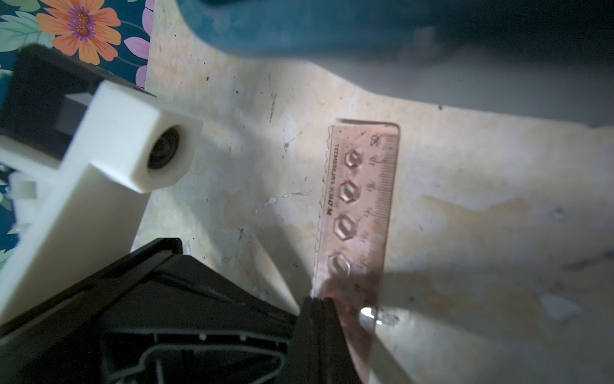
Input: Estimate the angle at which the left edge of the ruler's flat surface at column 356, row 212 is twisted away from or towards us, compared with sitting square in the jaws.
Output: 39° away
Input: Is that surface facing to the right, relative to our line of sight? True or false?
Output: False
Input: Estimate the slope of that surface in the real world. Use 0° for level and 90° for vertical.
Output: 1°
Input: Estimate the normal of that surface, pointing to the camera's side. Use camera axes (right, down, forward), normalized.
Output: (-0.67, 0.01, -0.74)
